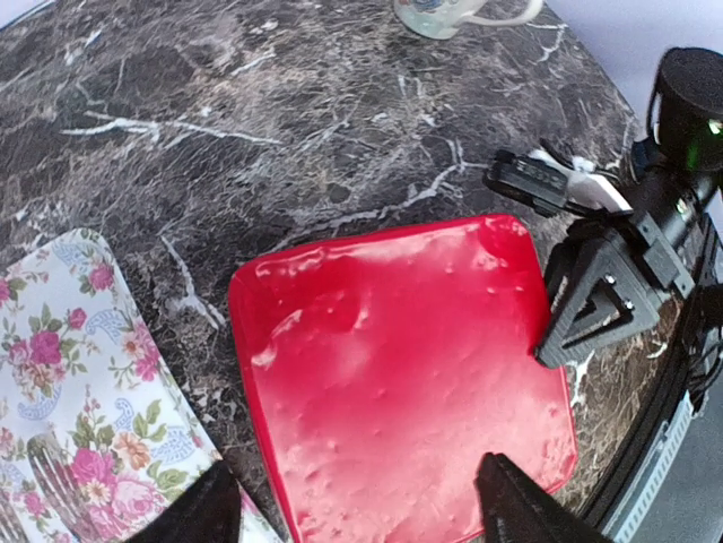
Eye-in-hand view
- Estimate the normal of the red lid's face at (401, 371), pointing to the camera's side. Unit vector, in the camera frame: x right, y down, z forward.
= (0.27, -0.18, -0.95)
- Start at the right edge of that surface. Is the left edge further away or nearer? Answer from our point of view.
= Nearer
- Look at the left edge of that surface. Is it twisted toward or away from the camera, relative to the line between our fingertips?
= Toward
